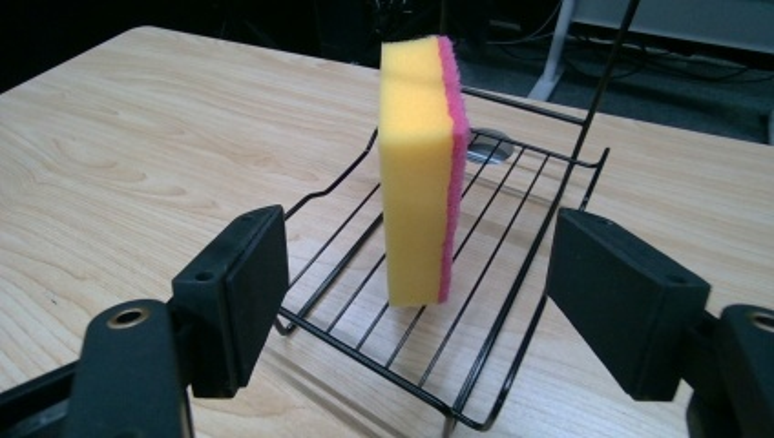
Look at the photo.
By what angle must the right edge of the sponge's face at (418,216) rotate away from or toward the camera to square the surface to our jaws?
0°.

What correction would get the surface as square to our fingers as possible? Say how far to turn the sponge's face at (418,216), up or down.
Turn it up by 30°.

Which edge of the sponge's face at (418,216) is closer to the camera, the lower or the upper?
The upper edge.

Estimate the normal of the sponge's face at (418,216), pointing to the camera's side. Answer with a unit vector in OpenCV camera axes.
[0.01, 0.74, -0.67]

